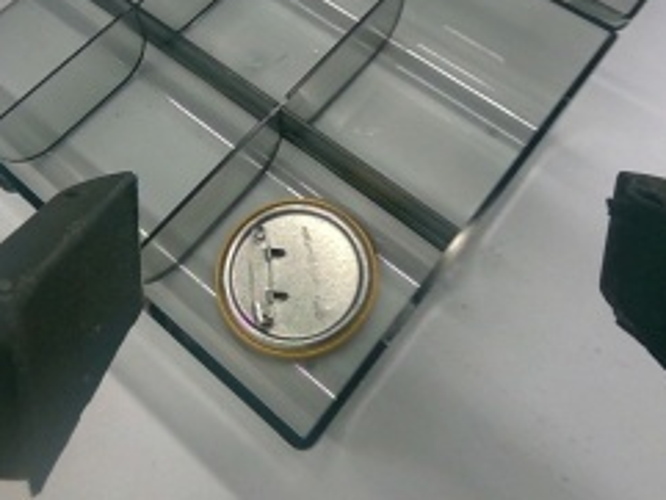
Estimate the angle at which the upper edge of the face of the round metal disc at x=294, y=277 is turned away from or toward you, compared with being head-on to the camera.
17 deg away
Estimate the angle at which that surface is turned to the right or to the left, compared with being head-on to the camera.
5 deg left
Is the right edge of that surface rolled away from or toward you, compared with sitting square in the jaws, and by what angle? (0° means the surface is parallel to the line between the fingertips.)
3 deg toward
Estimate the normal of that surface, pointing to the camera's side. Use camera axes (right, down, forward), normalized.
x=-0.03, y=-0.34, z=-0.94
